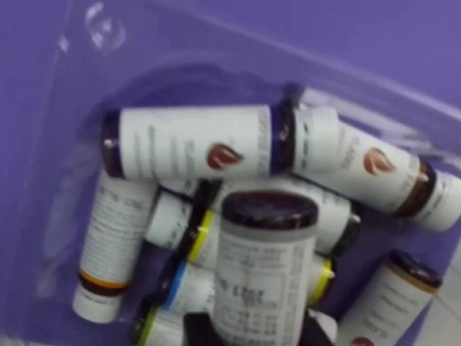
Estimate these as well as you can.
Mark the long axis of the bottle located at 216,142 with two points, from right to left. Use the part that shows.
337,137 and 101,147
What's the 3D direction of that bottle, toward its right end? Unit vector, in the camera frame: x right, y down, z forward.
(1.00, -0.02, 0.08)
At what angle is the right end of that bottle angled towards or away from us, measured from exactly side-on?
4 degrees away
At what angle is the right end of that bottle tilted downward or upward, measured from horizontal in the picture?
2 degrees up
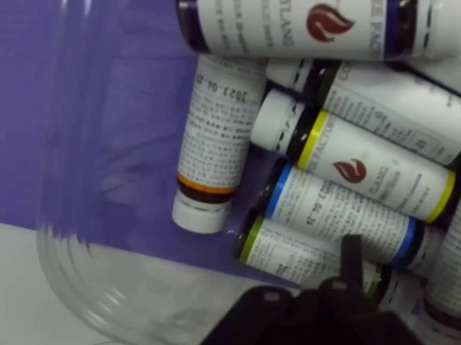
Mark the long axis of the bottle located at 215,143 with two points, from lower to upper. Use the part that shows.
194,232 and 238,51
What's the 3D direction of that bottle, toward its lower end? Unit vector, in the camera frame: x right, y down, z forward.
(-0.23, 0.88, 0.42)
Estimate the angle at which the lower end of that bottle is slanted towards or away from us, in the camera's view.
23 degrees away
